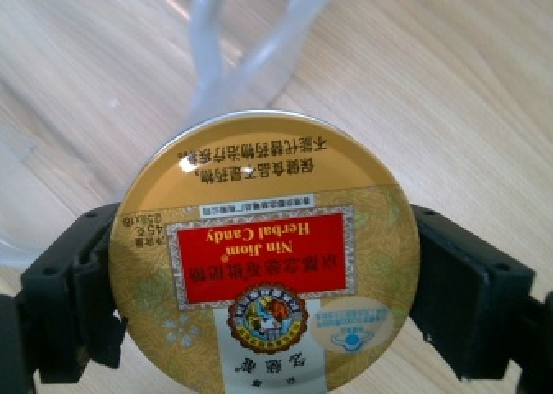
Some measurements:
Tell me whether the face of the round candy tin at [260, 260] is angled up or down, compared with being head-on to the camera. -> Down.
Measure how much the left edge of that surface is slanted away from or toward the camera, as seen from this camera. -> 6° toward.
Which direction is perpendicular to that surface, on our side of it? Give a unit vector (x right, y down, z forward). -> [0.15, 0.16, -0.98]
